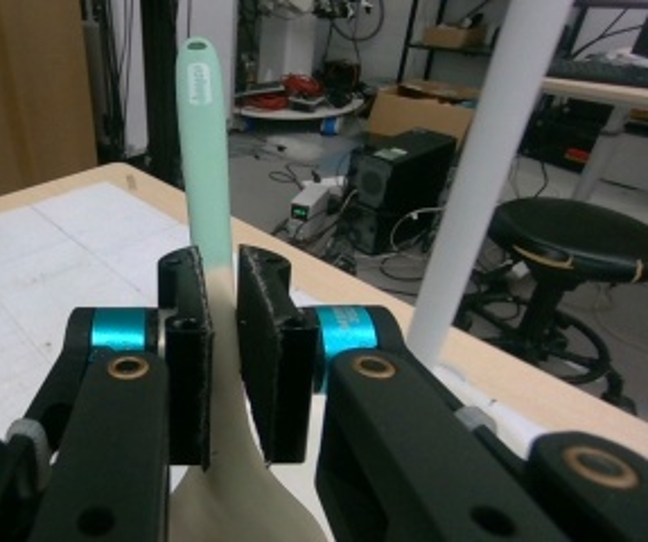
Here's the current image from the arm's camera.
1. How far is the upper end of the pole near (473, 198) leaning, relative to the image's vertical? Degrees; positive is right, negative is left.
18
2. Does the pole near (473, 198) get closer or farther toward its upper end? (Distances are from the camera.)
closer
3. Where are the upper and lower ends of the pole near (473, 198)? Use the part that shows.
(539, 1) and (419, 362)
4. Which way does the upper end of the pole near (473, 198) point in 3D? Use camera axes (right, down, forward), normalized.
x=0.12, y=-0.81, z=-0.57
